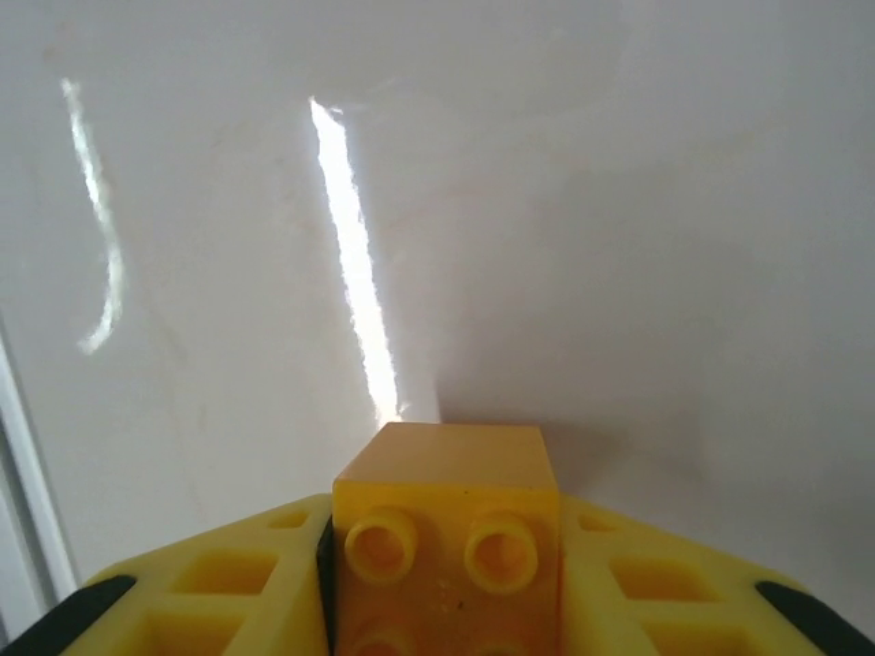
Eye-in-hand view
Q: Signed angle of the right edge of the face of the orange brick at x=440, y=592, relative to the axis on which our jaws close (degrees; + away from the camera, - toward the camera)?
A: -5
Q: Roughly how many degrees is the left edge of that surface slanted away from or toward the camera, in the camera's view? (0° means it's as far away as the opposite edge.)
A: away from the camera by 6 deg
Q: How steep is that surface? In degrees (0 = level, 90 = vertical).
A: 16 deg
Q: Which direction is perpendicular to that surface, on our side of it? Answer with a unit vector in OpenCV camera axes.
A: (-0.09, -0.02, -1.00)
